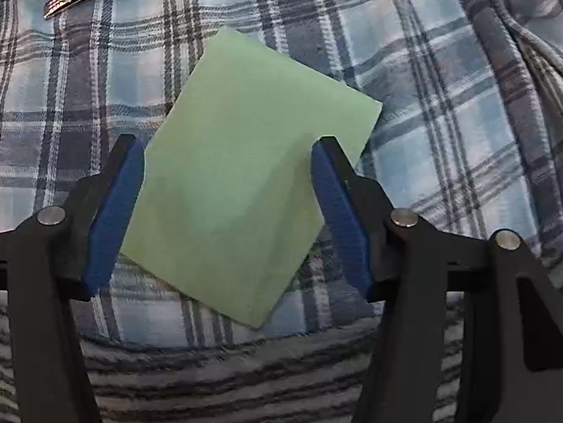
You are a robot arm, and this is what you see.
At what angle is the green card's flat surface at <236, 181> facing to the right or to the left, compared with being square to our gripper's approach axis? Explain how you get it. Normal (right, down, forward): (0.00, 0.05, -1.00)
Fingers: (-0.14, -0.64, 0.76)
Result: left by 11°
